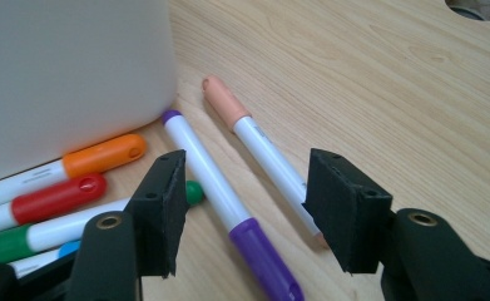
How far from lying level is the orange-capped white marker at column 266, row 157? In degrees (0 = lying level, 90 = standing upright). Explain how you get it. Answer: Ends: upper column 206, row 77; lower column 330, row 243
Axis, lower to upper (right, down, forward): x=-0.54, y=-0.75, z=0.37
Up: x=0.06, y=-0.51, z=-0.86
Result: 2°
